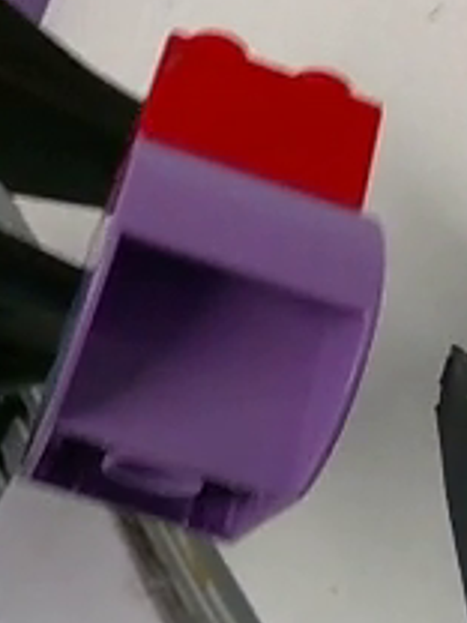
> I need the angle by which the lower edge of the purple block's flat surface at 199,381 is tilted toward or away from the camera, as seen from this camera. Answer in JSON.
{"direction": "toward", "degrees": 2}
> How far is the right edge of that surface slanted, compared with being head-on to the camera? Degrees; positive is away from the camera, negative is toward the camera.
7
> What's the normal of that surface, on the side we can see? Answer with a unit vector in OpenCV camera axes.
(0.15, -0.09, -0.98)
